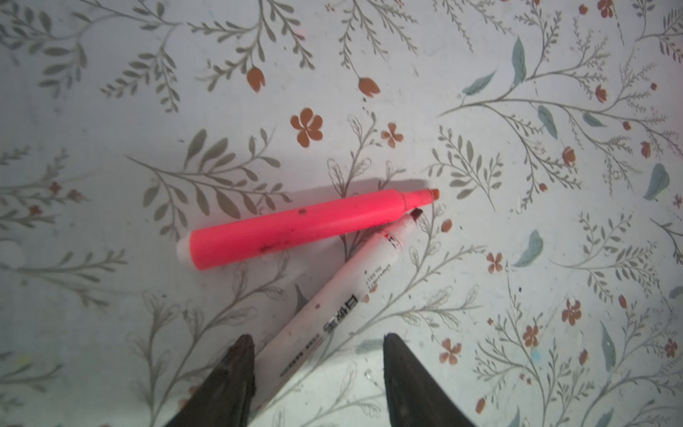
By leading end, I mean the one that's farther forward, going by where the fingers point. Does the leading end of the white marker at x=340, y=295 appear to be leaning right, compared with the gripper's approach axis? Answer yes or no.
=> yes
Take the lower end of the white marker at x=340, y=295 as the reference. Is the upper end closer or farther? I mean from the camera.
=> farther
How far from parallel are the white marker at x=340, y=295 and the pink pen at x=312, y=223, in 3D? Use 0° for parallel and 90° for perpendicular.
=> 26°
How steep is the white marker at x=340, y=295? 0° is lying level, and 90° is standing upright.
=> 5°
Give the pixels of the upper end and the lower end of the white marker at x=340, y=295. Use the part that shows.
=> x=420, y=209 and x=243, y=396
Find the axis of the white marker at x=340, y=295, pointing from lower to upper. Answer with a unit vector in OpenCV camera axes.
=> [0.71, -0.62, 0.33]
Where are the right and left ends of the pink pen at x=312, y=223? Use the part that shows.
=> x=438, y=190 and x=178, y=258
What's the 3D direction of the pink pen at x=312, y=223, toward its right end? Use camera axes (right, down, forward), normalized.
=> [0.92, -0.23, 0.31]
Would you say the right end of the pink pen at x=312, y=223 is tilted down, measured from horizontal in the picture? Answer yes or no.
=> no
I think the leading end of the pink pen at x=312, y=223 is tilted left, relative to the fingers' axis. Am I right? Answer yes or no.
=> no
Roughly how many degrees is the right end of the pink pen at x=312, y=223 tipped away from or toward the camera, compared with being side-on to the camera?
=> away by 14°
